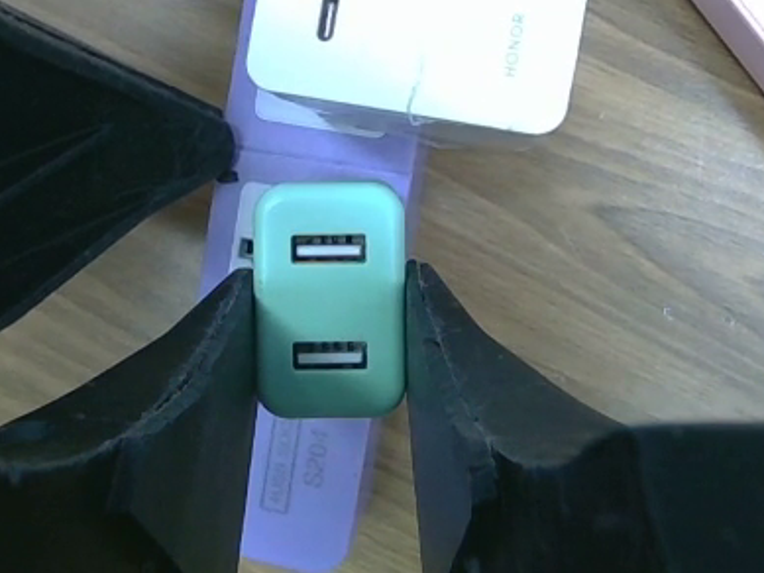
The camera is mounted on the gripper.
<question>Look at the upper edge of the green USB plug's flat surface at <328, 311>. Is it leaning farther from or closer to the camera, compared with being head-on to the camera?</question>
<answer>Closer.</answer>
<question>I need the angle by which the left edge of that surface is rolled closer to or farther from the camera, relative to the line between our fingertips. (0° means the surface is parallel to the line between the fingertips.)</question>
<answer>0 deg.</answer>
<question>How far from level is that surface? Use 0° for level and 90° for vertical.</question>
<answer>9 deg.</answer>
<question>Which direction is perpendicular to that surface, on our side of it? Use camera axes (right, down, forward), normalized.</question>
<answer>[0.02, 0.13, -0.99]</answer>
